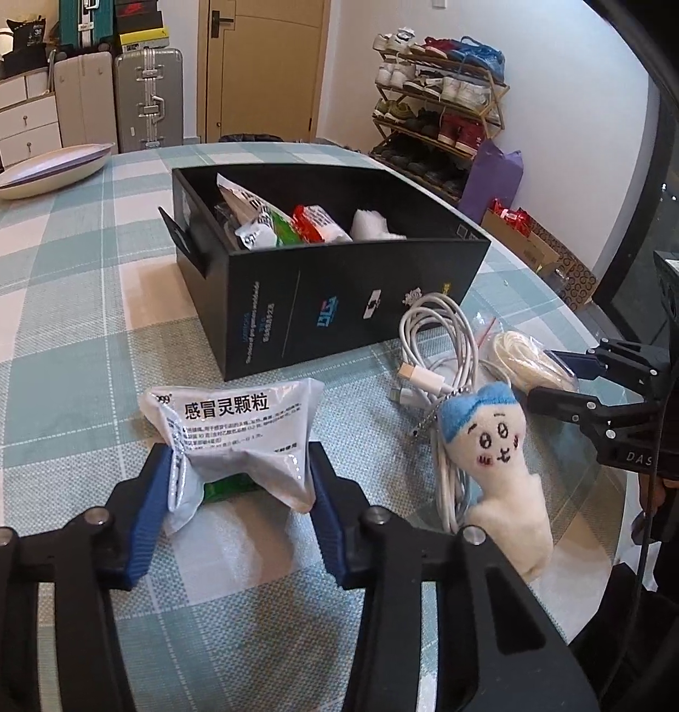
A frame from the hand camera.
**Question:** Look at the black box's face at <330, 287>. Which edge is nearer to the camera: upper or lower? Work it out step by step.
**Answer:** Normal (right, down, forward): [0.50, 0.71, -0.50]
Result: Upper

